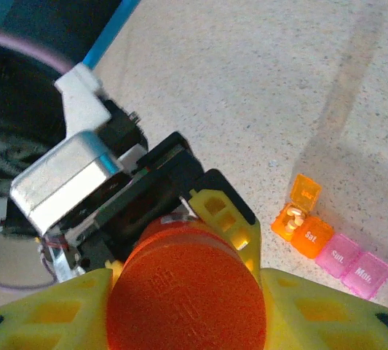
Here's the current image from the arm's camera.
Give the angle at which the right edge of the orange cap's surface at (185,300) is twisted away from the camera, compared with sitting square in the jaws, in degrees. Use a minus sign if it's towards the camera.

2

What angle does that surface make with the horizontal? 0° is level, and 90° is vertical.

36 degrees.

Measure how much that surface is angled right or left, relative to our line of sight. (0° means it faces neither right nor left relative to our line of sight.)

2 degrees right.

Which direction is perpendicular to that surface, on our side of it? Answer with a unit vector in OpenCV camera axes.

[0.06, -0.09, -0.99]

